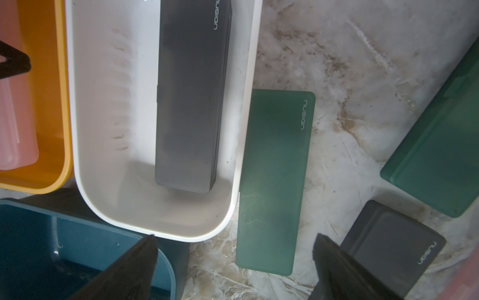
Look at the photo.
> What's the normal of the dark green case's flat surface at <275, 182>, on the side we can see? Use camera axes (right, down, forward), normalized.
(-0.10, 0.18, -0.98)
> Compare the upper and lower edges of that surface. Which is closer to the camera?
upper
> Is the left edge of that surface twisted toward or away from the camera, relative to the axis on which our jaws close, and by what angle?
away by 7°
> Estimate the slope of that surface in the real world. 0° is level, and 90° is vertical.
0°
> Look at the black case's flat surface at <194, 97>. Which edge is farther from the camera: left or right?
left
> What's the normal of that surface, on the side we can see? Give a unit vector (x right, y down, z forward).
(-0.11, 0.18, -0.98)
